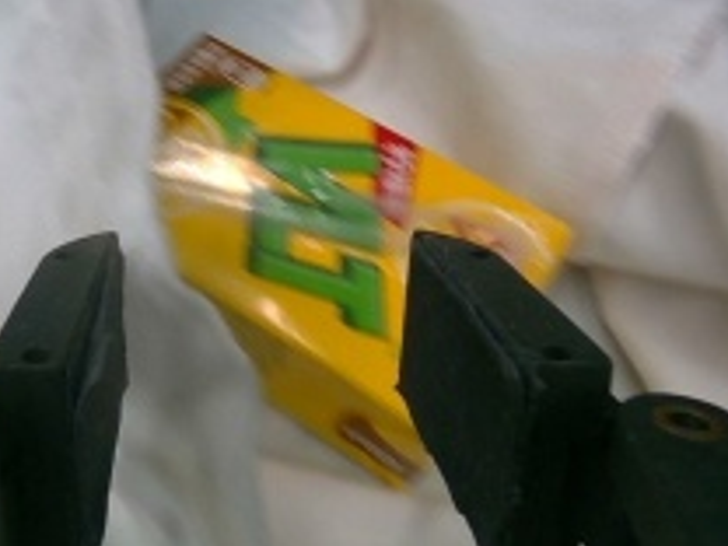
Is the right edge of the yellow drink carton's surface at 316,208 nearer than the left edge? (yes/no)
no
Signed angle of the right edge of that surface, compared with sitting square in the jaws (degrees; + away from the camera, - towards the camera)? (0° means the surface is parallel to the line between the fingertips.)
0
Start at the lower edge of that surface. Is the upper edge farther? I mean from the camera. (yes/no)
yes
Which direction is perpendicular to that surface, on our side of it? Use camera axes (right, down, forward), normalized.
[0.19, -0.48, -0.86]
